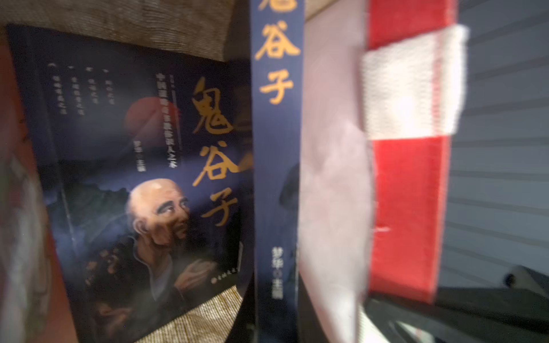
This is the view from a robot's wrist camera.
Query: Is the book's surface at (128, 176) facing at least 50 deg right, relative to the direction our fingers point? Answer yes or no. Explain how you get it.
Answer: Normal (right, down, forward): [0.51, 0.11, -0.85]
Fingers: [0.00, -0.45, 0.89]
Result: no
